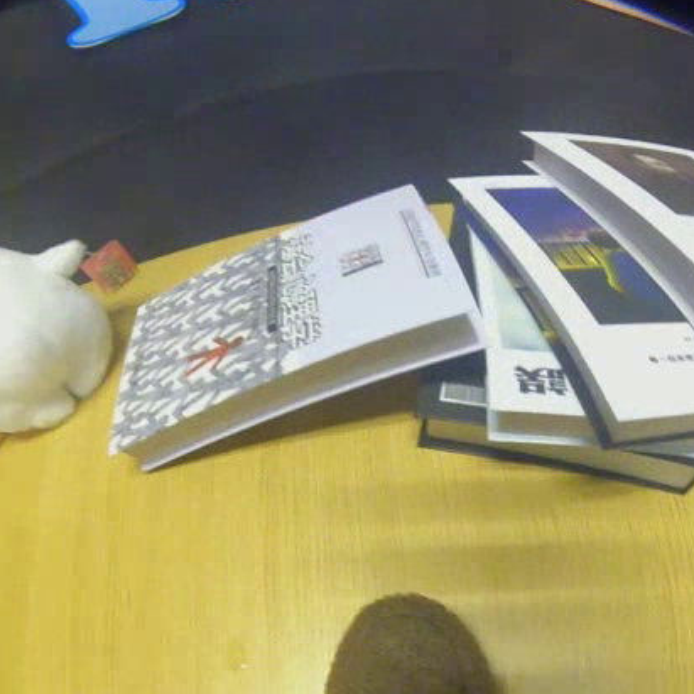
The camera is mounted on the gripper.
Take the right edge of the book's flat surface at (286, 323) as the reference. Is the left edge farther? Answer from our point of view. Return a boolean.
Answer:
true
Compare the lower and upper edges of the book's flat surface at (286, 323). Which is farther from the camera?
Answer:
the upper edge
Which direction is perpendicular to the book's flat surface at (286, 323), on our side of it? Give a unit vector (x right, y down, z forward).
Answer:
x=-0.47, y=-0.61, z=-0.63
